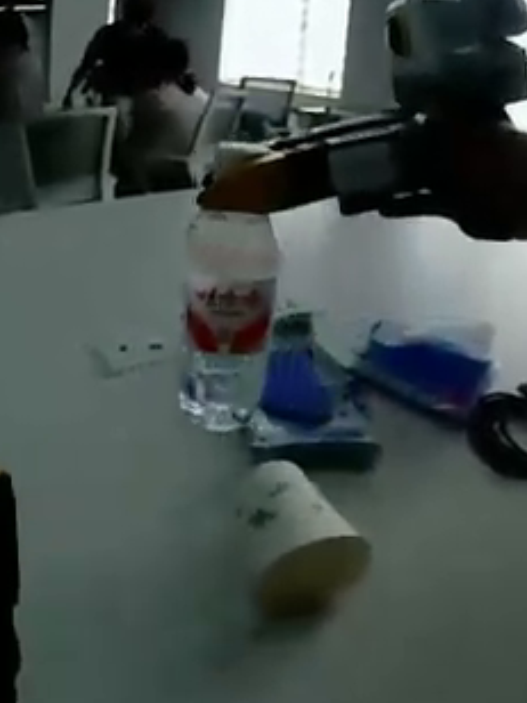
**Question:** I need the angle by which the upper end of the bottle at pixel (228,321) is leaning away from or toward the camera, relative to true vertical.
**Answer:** 5 degrees toward

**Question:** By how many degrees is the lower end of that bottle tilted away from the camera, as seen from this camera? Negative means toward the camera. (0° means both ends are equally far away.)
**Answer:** 39

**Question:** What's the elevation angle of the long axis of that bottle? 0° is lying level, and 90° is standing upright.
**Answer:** 83 degrees

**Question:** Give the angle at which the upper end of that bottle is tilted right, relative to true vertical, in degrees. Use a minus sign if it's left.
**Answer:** 5

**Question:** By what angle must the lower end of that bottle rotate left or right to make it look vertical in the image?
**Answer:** turn it 5 degrees right

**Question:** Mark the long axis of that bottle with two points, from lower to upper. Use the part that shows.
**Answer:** (220,429) and (239,212)

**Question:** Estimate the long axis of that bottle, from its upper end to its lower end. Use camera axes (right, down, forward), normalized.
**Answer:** (-0.11, 0.76, 0.64)

